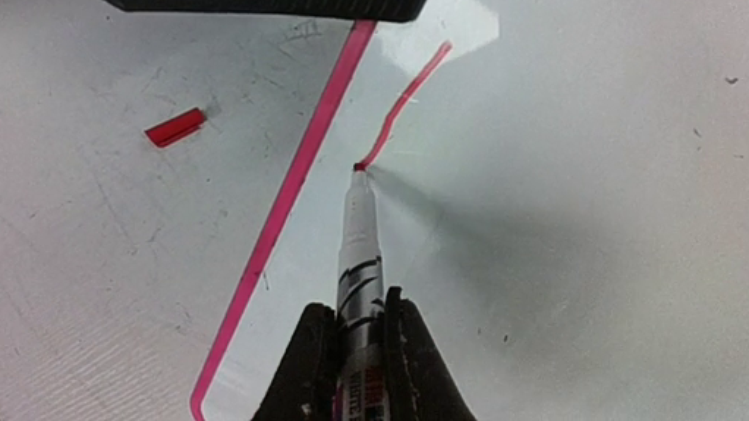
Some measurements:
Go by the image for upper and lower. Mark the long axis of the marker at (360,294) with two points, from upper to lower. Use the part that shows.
(359,169) and (361,420)
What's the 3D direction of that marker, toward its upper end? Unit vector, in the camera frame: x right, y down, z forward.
(-0.03, -0.61, 0.79)
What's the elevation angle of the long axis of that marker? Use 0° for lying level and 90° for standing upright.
29°
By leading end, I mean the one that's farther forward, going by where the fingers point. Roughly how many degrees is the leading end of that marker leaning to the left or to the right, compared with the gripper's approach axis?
0°
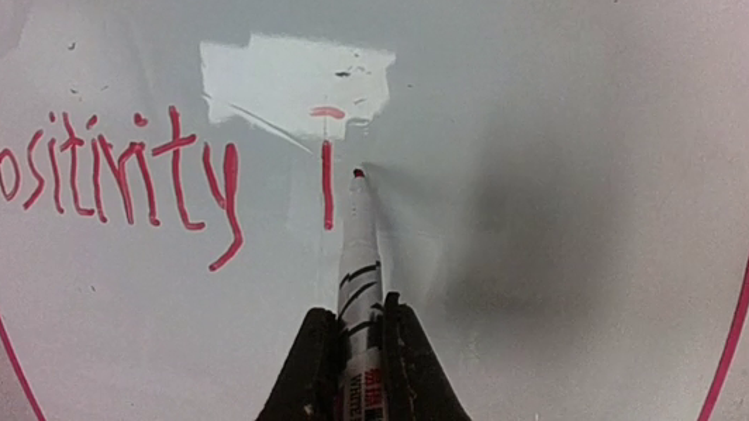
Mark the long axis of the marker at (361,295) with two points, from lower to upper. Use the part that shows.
(361,420) and (361,169)
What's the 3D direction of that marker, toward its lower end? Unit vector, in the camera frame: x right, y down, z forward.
(0.03, 0.50, -0.86)
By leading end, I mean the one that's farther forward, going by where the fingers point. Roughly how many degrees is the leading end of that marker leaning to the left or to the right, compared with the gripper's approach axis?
0°
